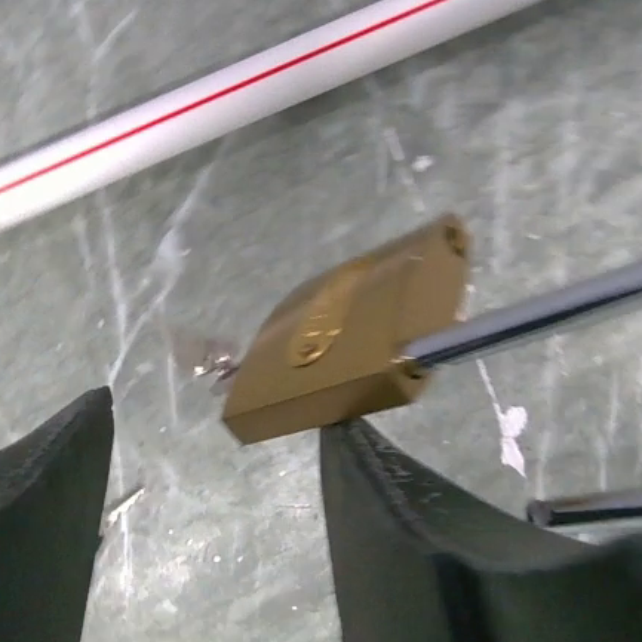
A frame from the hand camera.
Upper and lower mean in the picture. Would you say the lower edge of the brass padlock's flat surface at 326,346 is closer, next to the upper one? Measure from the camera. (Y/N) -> Y
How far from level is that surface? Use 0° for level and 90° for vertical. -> 67 degrees
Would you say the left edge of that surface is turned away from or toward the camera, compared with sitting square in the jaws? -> away
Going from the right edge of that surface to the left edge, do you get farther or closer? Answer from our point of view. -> farther
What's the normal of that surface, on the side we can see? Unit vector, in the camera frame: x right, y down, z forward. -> (-0.55, -0.68, -0.48)
